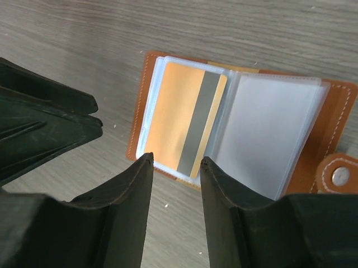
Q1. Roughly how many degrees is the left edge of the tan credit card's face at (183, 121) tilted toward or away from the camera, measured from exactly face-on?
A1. 24 degrees away.

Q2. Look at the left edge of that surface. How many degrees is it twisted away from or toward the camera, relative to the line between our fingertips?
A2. 25 degrees away.

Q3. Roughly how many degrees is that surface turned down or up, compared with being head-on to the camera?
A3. 0 degrees.

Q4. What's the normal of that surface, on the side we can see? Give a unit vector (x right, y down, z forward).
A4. (-0.43, 0.05, -0.90)

